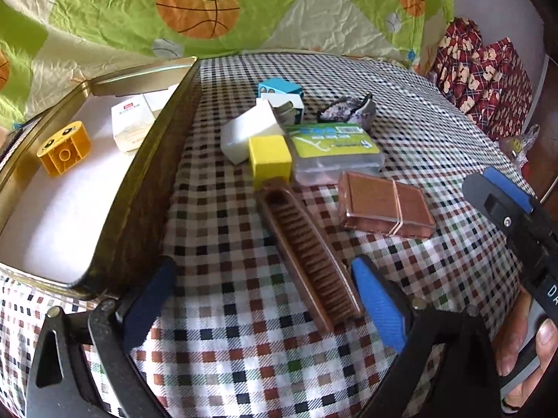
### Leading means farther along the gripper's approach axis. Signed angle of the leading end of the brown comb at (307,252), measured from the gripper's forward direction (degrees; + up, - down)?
37

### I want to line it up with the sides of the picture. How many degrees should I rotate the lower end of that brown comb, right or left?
turn it left by 28°

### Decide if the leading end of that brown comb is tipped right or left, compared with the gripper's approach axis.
left

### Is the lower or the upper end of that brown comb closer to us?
lower

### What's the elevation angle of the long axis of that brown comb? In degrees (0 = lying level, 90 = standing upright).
1°

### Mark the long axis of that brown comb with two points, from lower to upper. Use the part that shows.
(345,324) and (267,179)

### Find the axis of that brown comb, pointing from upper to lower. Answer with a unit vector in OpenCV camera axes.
[0.41, 0.77, -0.49]

